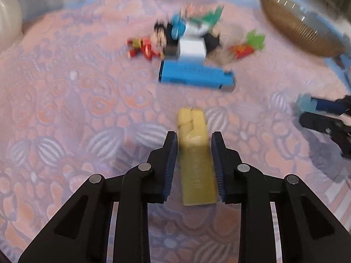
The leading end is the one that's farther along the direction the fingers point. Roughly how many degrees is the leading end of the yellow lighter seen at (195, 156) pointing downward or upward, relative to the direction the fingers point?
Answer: 40° upward
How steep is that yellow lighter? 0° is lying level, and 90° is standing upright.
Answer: 2°
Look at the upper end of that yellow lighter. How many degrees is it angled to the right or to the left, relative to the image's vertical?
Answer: 7° to the left
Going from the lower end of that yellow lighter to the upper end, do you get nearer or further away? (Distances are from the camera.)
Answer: further away
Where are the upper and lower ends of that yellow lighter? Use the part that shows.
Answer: (189, 106) and (202, 205)
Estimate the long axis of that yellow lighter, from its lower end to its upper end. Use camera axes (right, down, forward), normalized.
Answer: x=-0.07, y=-0.93, z=0.37
